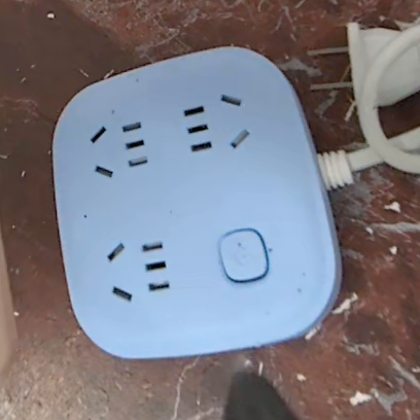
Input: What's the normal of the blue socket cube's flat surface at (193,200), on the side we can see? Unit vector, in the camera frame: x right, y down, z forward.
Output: x=-0.23, y=-0.09, z=-0.97
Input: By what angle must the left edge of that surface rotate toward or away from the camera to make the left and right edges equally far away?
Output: turn it toward the camera by 14 deg
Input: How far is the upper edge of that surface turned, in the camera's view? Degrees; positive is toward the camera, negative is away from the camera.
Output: -6
